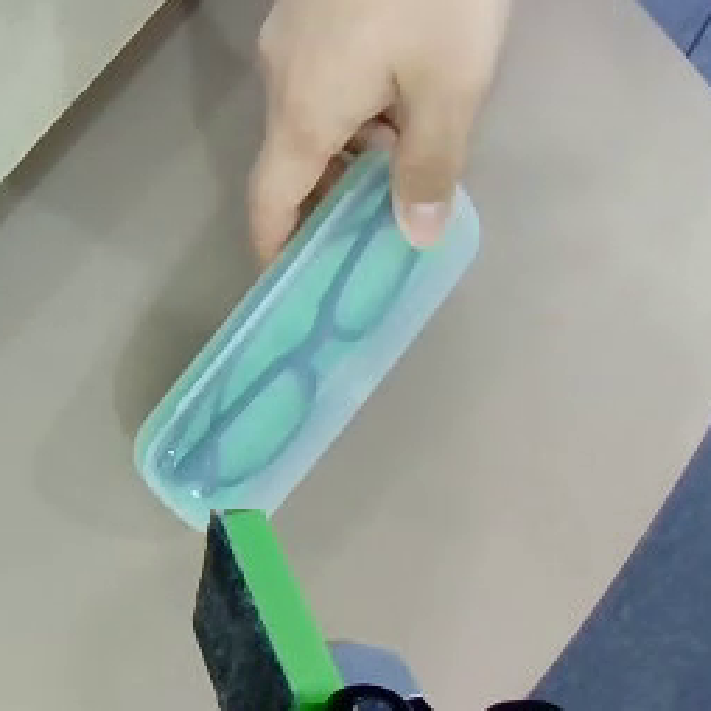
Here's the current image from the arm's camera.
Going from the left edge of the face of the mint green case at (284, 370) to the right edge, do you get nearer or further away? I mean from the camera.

further away

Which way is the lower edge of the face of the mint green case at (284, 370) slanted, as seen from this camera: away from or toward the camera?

away

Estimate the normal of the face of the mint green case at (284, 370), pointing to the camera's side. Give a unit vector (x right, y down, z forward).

x=0.47, y=0.38, z=-0.79

